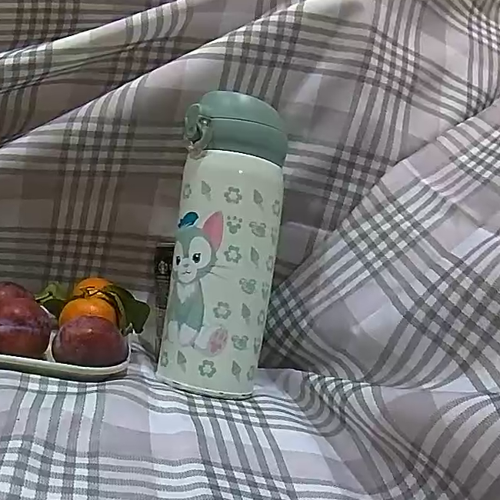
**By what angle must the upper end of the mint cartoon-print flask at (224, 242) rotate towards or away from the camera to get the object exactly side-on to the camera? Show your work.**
Ends: upper (235, 92); lower (205, 394)
Axis, lower to upper (right, down, forward): (0.13, -0.99, 0.09)
Result: Turn it 6 deg towards the camera.

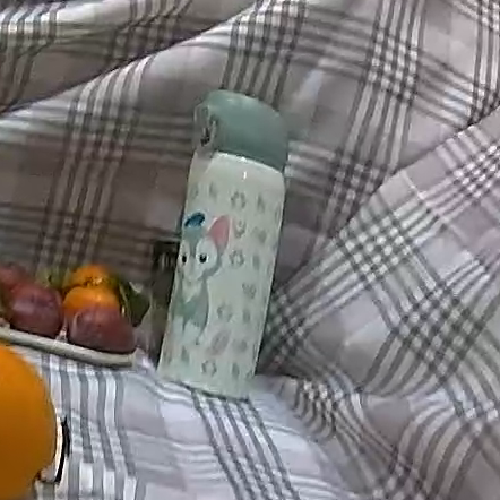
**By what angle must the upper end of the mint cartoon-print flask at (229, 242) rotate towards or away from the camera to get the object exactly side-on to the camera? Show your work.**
Ends: upper (249, 96); lower (199, 389)
Axis, lower to upper (right, down, forward): (0.24, -0.97, 0.07)
Result: Turn it 4 deg towards the camera.

